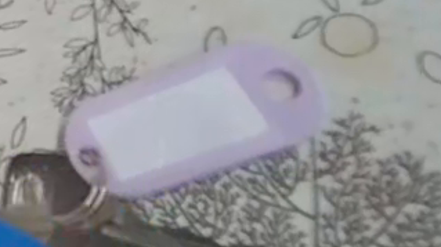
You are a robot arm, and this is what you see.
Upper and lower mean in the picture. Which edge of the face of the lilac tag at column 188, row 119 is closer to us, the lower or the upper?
Lower

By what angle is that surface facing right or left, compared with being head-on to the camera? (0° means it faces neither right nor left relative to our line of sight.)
4 degrees left

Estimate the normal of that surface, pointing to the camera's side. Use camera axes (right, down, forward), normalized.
(-0.05, -0.24, -0.97)

